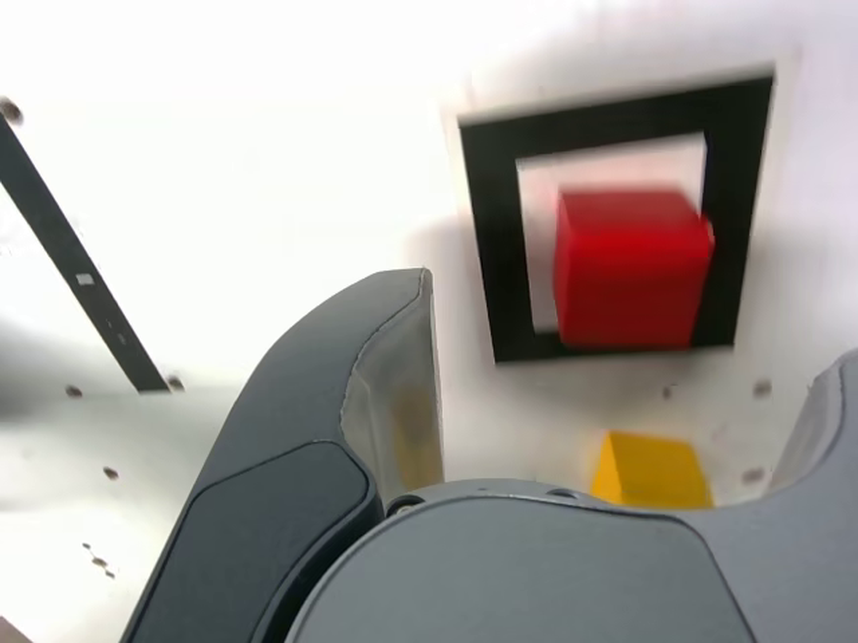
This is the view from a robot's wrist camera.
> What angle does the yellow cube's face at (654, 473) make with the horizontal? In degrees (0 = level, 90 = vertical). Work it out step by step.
Normal (right, down, forward): (0.04, -0.80, -0.60)
Up: (-0.12, 0.56, -0.82)
Result: 88 deg
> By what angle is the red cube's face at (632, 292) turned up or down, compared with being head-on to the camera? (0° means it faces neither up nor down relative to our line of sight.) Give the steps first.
Normal (right, down, forward): (-0.10, 0.59, -0.80)
Result: 34 deg down
